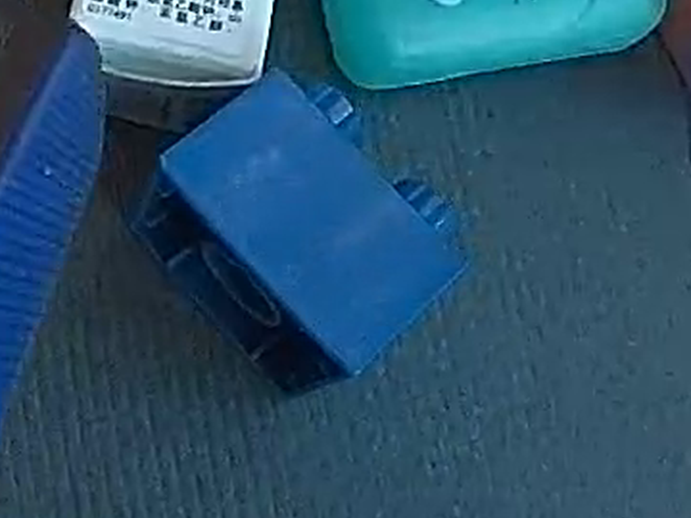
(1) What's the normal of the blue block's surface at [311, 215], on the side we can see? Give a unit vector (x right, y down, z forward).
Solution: [0.25, -0.20, -0.95]
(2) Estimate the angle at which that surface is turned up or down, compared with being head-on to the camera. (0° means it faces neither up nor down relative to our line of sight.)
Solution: 14 degrees up
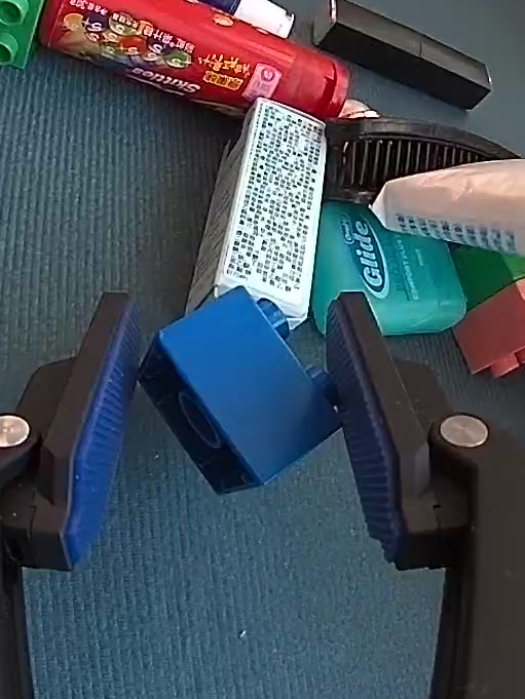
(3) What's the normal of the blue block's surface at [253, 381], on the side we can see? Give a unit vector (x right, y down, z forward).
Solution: [0.21, -0.33, -0.92]
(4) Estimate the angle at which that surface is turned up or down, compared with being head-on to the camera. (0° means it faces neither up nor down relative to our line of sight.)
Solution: 16 degrees up
